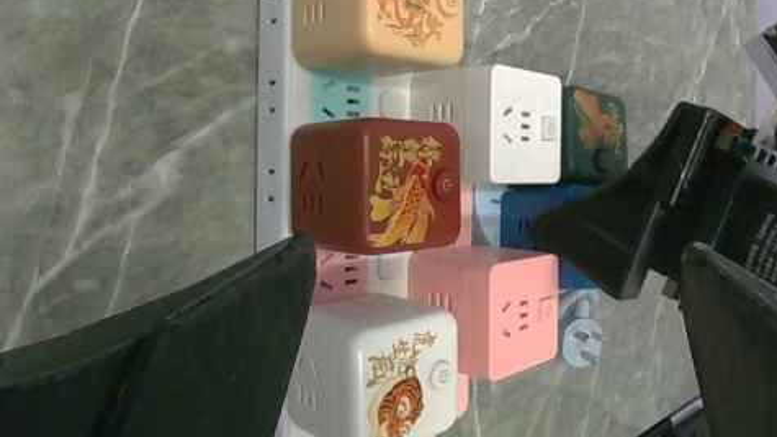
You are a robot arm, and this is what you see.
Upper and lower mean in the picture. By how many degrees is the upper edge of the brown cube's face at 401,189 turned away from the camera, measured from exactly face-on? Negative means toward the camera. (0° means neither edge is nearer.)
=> -1
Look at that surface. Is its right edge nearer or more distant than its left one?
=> More distant.
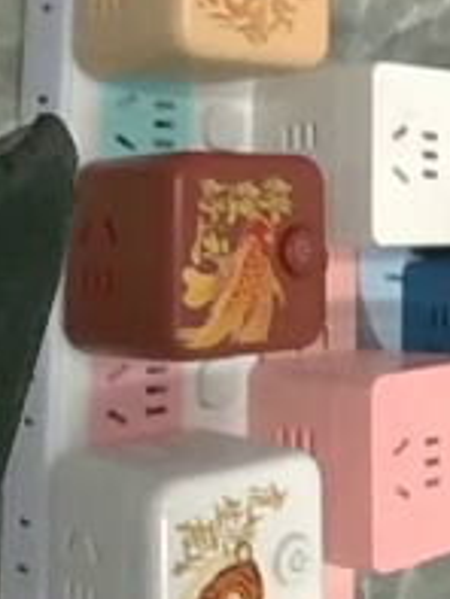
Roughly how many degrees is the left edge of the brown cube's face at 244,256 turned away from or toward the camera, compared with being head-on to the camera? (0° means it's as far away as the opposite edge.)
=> 38 degrees toward.
